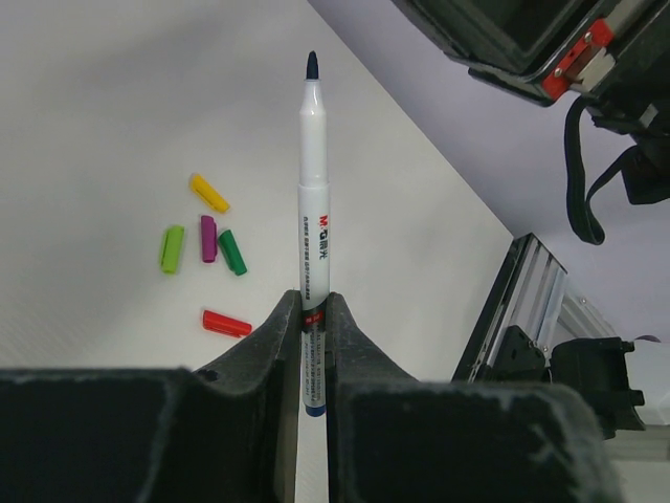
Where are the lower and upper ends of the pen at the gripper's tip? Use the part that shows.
x=311, y=416 and x=316, y=51
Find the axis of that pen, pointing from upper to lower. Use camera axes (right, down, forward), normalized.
[-0.03, 0.90, 0.44]
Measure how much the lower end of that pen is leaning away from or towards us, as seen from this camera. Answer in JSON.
{"direction": "away", "degrees": 29}
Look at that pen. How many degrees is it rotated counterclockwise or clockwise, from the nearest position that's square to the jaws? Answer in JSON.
{"direction": "CW", "degrees": 3}
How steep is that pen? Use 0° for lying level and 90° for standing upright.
44°
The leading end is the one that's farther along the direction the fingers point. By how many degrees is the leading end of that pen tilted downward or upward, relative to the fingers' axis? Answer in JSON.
{"direction": "up", "degrees": 67}
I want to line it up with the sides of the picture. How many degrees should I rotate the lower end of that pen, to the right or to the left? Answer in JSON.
{"turn": "right", "degrees": 1}
